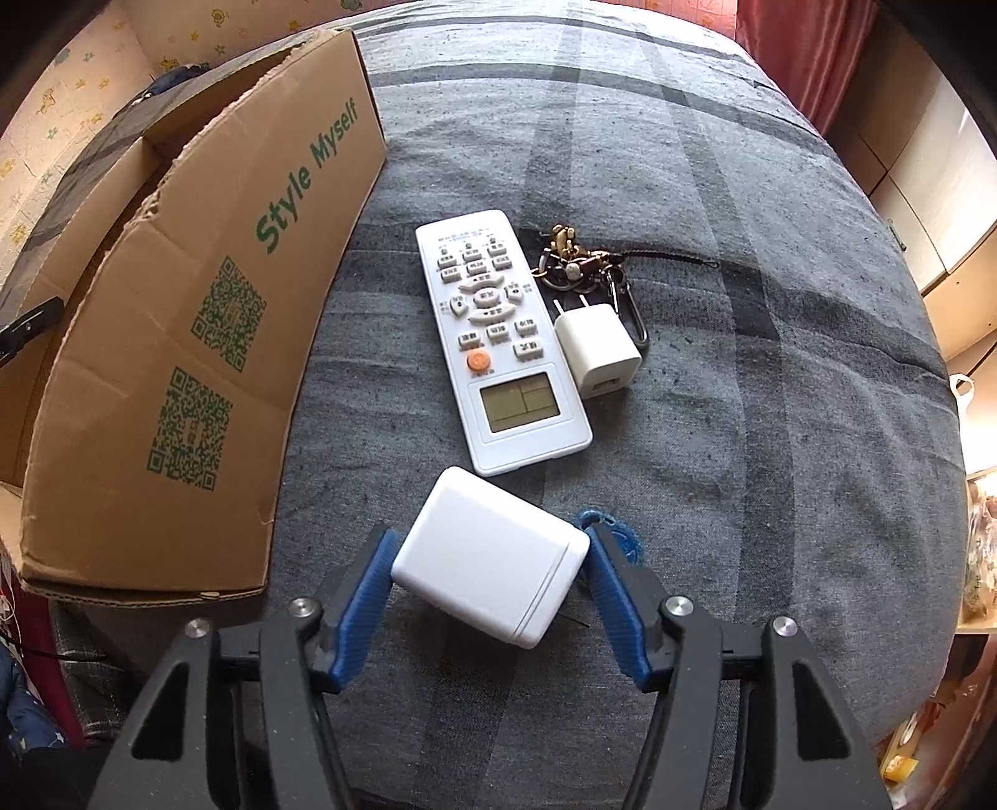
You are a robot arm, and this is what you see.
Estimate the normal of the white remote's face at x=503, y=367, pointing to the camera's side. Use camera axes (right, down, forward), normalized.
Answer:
(-0.02, -0.30, -0.95)
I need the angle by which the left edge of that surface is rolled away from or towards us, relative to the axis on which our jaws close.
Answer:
2 deg away
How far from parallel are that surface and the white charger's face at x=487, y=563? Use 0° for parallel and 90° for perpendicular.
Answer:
4 deg
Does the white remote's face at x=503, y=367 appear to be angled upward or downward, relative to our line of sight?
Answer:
up
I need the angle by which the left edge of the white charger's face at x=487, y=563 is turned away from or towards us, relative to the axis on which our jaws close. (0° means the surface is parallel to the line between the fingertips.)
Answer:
3 deg away
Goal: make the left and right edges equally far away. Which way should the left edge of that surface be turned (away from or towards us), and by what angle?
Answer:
turn it 3 deg towards us
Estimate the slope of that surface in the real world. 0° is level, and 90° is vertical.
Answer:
1 deg
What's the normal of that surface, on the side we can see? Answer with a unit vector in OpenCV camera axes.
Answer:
(-0.03, -0.37, -0.93)
